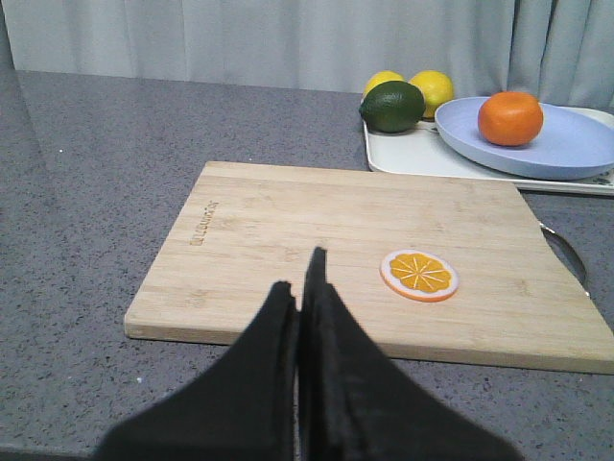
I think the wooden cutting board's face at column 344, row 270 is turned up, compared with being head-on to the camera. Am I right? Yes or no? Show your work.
Normal (right, down, forward): x=0.05, y=-0.82, z=-0.57
Result: yes
